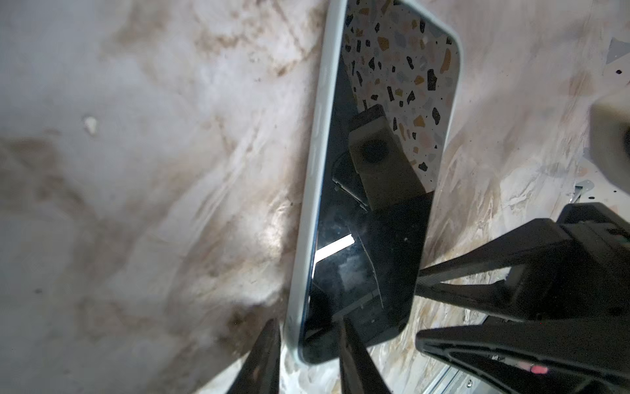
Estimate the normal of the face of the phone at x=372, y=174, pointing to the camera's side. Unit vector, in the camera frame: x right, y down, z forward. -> [0.46, 0.16, -0.88]
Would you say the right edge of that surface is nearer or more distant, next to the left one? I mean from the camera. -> more distant
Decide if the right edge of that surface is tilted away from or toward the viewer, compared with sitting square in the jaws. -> away from the viewer
